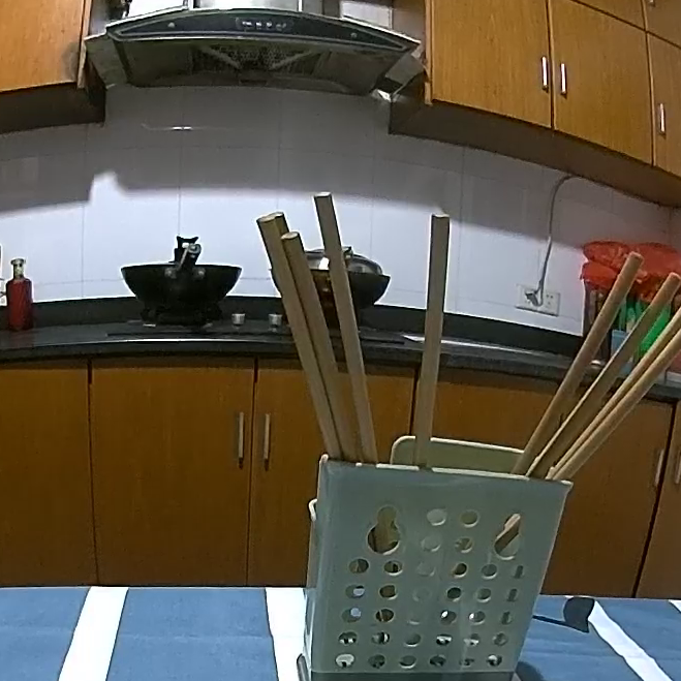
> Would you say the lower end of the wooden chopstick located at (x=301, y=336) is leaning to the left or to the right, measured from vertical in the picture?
Right.
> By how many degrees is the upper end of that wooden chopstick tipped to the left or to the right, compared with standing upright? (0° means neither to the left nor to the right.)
19° left.
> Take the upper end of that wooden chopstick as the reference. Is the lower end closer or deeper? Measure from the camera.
Deeper.
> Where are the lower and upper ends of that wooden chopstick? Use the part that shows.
(x=336, y=460) and (x=264, y=215)
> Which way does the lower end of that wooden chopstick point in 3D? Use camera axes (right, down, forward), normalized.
[0.21, 0.89, 0.42]
